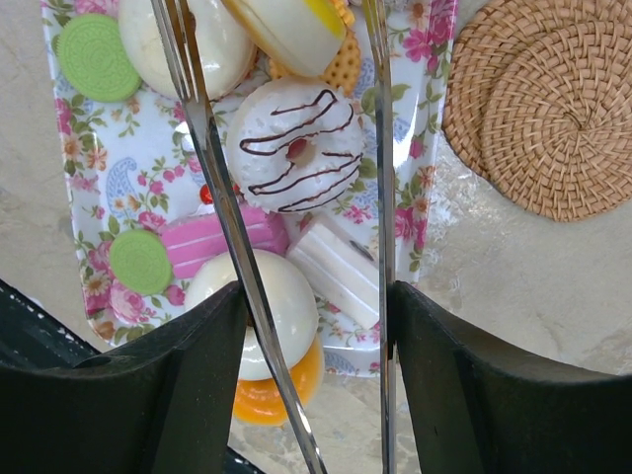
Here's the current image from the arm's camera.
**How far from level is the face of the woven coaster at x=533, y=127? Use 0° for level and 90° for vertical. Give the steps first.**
Normal (right, down, forward): [-0.10, 0.29, -0.95]
Up: [-0.11, 0.31, -0.95]
Result: 1 degree.

